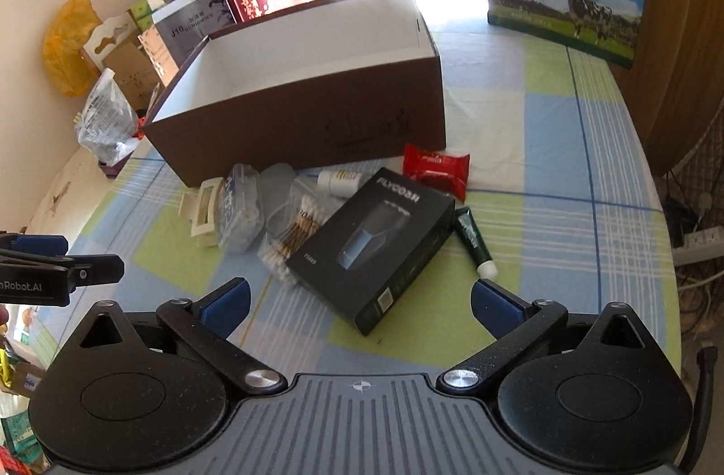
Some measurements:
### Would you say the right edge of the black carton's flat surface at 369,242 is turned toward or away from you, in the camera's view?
toward me

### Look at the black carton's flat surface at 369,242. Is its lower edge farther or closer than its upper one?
closer

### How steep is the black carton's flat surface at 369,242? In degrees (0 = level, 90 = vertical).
2°

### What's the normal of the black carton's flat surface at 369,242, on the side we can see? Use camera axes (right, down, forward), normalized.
[-0.20, -0.54, -0.82]

